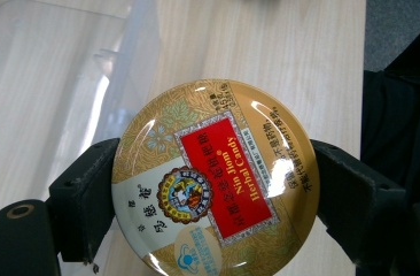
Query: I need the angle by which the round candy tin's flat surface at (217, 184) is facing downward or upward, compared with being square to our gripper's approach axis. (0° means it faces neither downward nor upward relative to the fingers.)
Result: 22° up
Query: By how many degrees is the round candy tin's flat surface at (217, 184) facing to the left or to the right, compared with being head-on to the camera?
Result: 7° right
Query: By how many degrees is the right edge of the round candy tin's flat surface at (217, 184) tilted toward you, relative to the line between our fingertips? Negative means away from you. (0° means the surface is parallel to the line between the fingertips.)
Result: 0
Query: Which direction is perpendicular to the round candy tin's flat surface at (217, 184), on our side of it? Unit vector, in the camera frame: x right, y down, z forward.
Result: (0.09, -0.07, -0.99)
